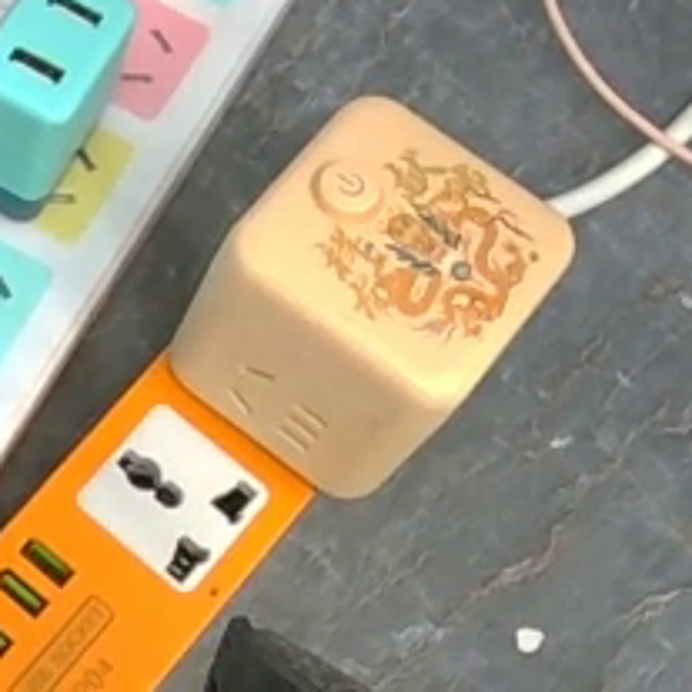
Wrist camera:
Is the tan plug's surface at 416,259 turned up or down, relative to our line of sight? Up
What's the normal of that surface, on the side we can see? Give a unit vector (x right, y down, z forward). x=0.33, y=-0.43, z=-0.84
